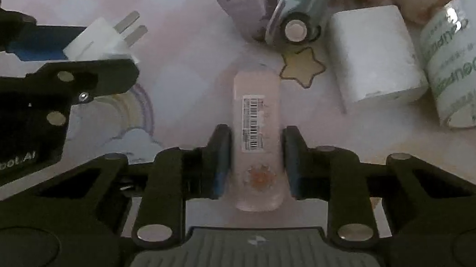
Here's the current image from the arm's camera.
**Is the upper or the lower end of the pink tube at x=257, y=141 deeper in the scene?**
upper

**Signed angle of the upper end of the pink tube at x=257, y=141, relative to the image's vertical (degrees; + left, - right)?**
2

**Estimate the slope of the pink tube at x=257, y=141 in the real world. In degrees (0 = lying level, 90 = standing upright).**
2 degrees

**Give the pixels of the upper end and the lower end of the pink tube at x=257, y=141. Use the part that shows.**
x=255, y=69 and x=260, y=212

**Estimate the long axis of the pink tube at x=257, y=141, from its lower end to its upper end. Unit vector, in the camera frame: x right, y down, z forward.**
(-0.01, -0.95, 0.31)

